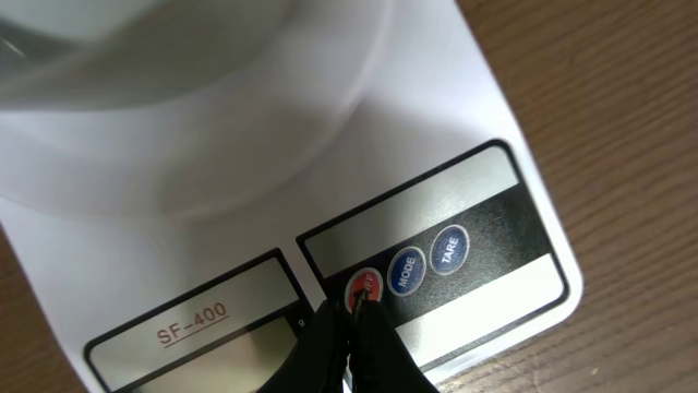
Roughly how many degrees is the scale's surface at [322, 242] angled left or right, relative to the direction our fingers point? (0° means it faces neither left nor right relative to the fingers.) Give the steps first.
Normal (right, down, forward): [0.02, 0.08, -1.00]
Fingers: [0.01, -0.44, 0.90]
Result: 2 degrees right.
